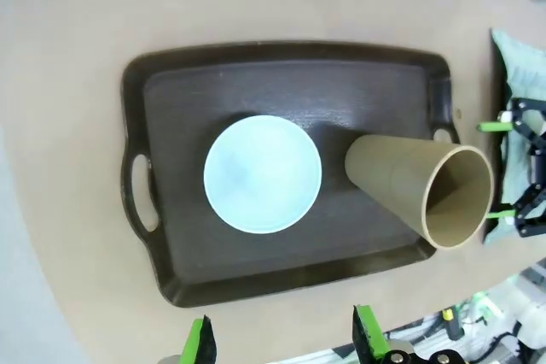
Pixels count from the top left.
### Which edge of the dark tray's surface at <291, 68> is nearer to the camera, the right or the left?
The left edge

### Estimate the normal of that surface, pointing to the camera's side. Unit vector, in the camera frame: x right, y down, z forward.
[0.21, 0.24, -0.95]

